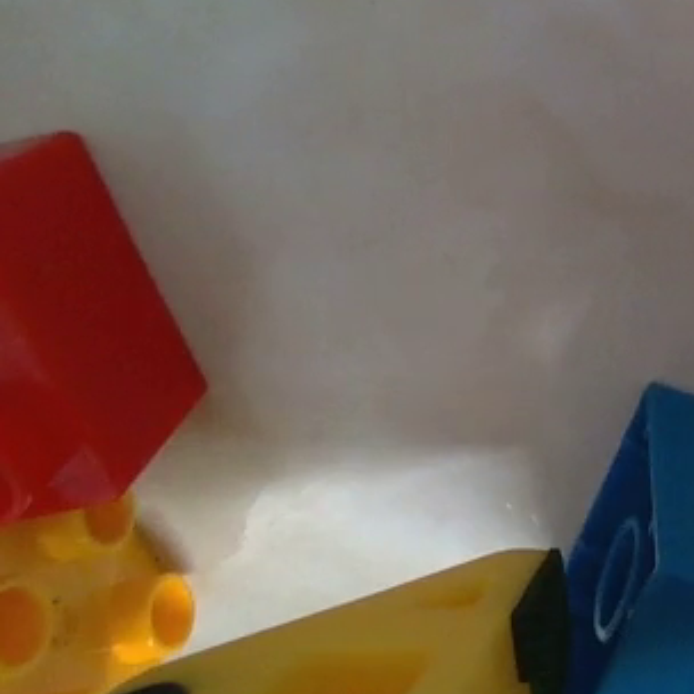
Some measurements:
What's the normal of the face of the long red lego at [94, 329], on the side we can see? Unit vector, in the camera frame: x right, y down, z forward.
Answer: [0.87, -0.14, -0.48]
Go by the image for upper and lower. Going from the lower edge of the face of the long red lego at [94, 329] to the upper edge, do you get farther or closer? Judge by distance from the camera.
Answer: farther
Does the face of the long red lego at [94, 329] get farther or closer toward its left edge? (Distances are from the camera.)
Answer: closer
